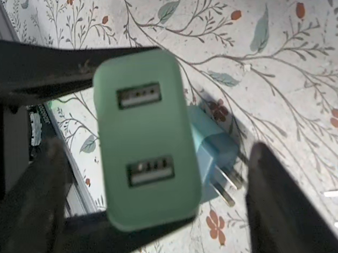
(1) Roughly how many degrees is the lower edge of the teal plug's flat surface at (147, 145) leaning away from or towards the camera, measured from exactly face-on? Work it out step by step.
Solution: Normal (right, down, forward): [0.01, 0.01, -1.00]
Result: Away by 3 degrees
